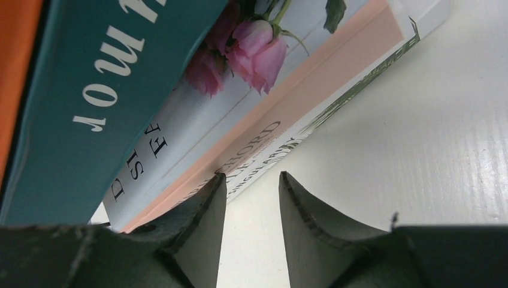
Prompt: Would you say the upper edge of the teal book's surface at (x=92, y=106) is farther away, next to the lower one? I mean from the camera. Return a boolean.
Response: false

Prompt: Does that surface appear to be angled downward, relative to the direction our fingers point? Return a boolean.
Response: true

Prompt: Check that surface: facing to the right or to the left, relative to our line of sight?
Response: to the right

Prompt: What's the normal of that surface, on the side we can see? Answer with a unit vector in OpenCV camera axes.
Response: x=0.48, y=0.81, z=-0.35

